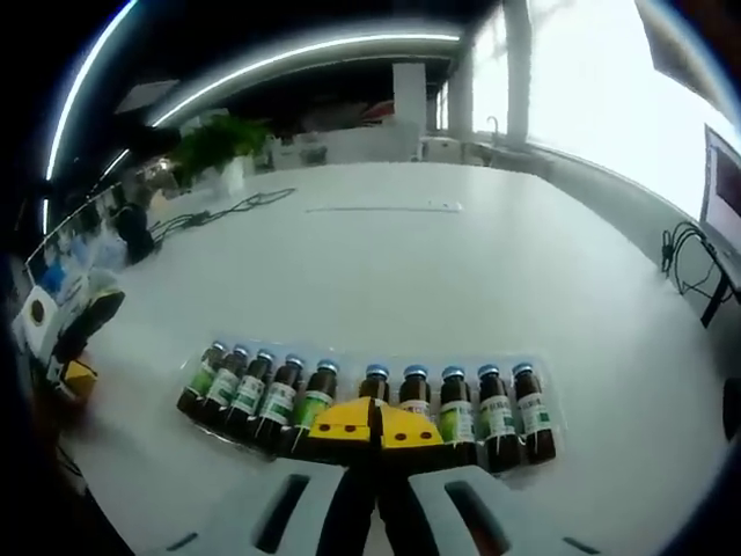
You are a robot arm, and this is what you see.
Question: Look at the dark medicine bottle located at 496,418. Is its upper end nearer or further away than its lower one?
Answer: further away

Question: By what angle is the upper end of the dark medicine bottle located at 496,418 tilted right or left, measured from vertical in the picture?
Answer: 9° left

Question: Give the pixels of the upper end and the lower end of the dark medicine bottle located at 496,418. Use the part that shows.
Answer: 486,364 and 503,471

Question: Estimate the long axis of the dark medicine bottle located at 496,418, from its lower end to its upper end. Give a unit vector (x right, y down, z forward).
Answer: x=0.13, y=-0.56, z=0.82

